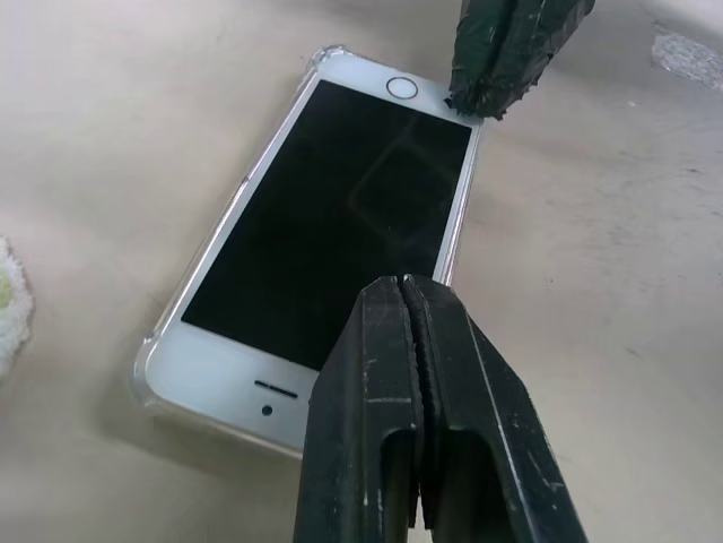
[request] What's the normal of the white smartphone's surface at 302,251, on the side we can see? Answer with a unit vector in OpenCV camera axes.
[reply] [0.12, -0.51, -0.85]
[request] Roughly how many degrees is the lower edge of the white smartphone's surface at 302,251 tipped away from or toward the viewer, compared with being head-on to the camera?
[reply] 33 deg toward the viewer.
